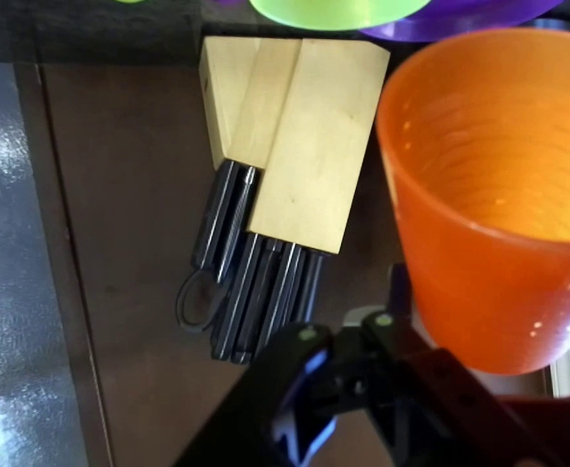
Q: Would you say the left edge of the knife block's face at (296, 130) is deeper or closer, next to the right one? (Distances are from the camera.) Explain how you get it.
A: Normal (right, down, forward): x=0.15, y=-0.02, z=-0.99
Result: closer
